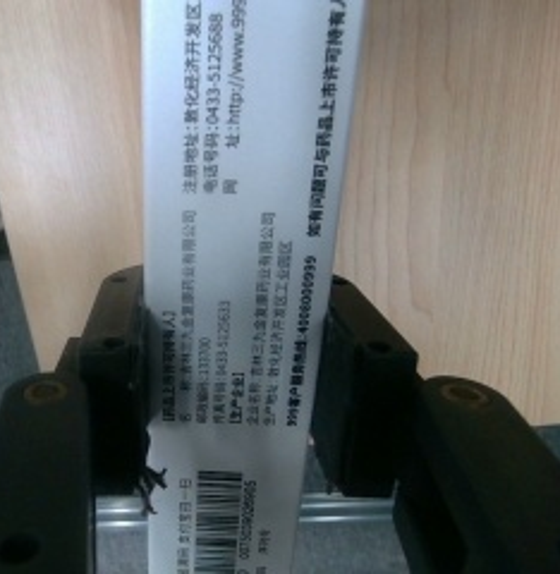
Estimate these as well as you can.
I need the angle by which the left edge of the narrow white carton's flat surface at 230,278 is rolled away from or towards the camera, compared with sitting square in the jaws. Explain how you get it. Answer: Normal (right, down, forward): x=0.16, y=0.35, z=-0.92
Line between the fingertips: x=0.98, y=0.01, z=0.21
Result: away by 2°
